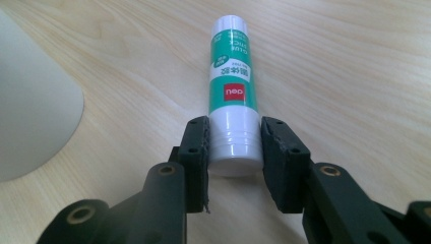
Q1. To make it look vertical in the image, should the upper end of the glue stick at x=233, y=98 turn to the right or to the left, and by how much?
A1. turn it 3° right

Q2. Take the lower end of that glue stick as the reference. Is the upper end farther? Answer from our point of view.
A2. yes

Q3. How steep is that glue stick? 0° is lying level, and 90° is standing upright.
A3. 1°

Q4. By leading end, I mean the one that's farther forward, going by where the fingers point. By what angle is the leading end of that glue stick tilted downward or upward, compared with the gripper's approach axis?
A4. 43° up

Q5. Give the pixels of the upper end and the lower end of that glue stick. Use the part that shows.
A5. x=229, y=15 and x=237, y=176

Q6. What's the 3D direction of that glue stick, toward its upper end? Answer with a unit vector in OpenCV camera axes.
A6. x=0.00, y=-0.88, z=0.48

